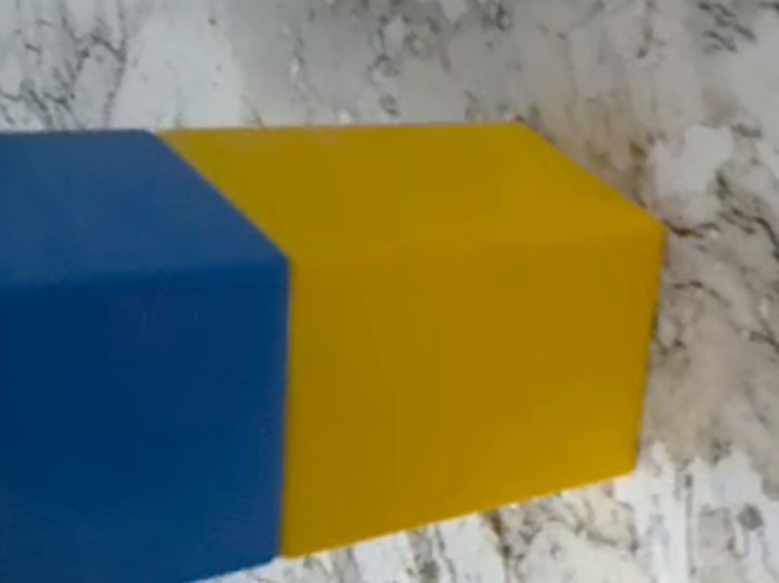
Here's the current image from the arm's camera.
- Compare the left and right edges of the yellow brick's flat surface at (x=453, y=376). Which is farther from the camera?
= Right.
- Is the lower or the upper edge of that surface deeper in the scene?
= Lower.
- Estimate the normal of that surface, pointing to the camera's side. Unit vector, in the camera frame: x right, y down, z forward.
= x=0.42, y=0.40, z=-0.81
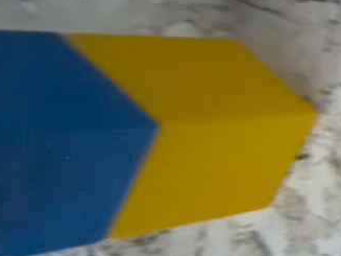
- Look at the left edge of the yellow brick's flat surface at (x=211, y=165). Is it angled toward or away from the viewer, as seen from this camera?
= Toward.
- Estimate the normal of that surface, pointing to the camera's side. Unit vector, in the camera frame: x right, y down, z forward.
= x=0.55, y=0.53, z=-0.64
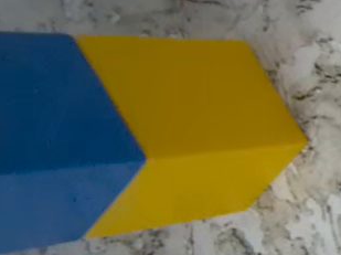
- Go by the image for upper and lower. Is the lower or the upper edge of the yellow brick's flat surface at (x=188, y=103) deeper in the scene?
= Upper.
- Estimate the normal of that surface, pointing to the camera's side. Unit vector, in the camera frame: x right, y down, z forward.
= x=0.37, y=-0.53, z=-0.76
